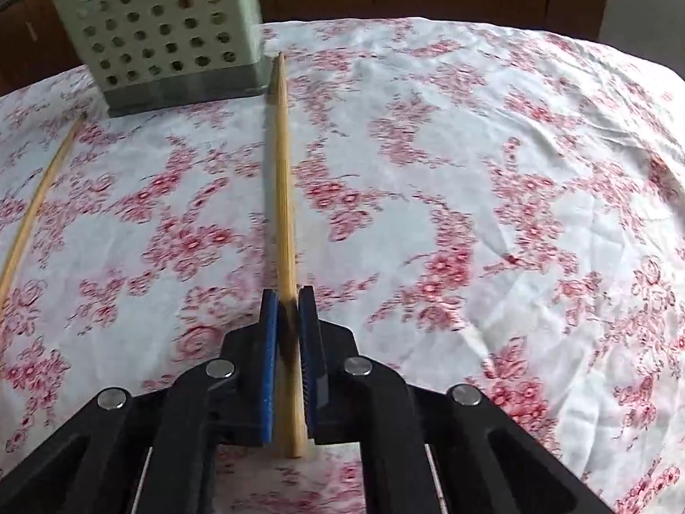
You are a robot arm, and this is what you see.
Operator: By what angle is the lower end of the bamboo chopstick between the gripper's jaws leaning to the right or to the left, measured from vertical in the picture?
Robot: 2° right
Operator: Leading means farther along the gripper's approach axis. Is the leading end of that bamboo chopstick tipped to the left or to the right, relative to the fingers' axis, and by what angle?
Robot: 2° left
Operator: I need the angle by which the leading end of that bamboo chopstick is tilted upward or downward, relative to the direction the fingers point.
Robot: 34° up
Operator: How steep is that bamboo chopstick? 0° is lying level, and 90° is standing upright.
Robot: 1°
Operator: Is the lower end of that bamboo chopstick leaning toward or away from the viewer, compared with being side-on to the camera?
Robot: Toward
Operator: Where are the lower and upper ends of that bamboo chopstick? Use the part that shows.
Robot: (293, 457) and (280, 53)
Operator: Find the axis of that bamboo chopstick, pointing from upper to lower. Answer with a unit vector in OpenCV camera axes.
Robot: [0.12, 0.83, -0.54]
